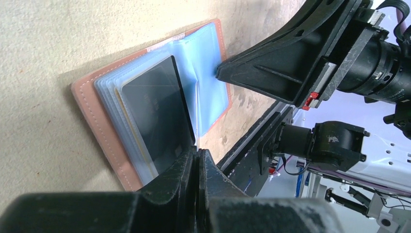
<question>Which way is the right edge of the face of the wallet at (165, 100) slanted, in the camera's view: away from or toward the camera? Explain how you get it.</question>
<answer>Normal (right, down, forward): (0.86, 0.13, -0.49)
Result: Away</answer>
